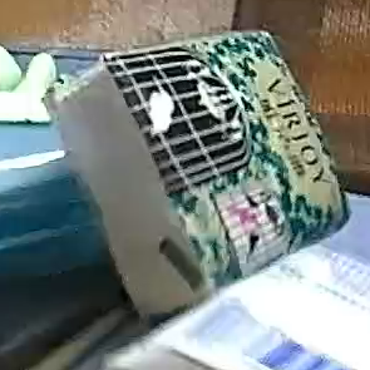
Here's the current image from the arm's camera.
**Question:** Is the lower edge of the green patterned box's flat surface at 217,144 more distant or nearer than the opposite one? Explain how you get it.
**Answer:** Normal (right, down, forward): x=0.67, y=-0.42, z=-0.61
Result: nearer

